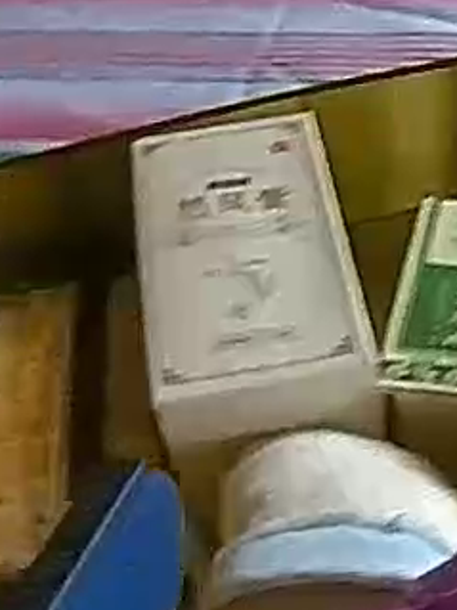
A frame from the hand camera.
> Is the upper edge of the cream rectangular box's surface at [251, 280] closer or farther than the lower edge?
farther
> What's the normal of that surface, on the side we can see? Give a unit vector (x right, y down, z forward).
[-0.13, -0.70, -0.71]
